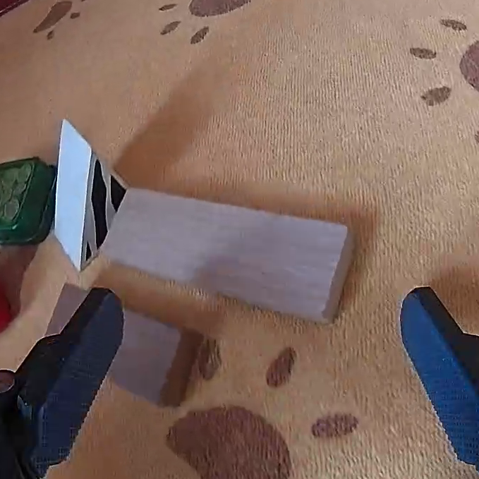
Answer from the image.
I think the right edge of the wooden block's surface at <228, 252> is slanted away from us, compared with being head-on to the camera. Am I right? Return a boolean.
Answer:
false
